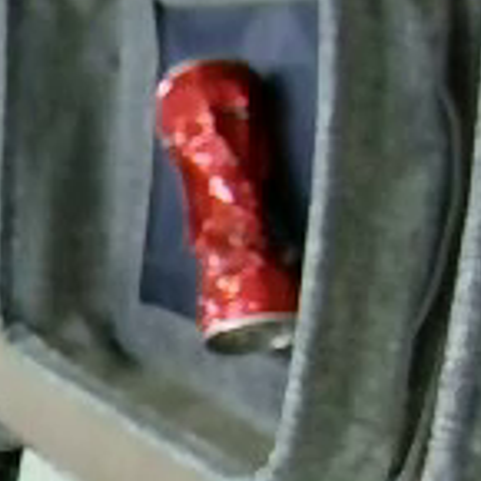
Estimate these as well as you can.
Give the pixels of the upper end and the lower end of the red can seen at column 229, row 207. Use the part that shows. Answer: column 195, row 62 and column 255, row 354
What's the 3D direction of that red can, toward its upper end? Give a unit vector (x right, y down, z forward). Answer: x=-0.18, y=-0.92, z=0.35
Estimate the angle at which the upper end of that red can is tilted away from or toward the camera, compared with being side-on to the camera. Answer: away by 22 degrees
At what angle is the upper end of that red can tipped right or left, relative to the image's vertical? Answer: left by 12 degrees
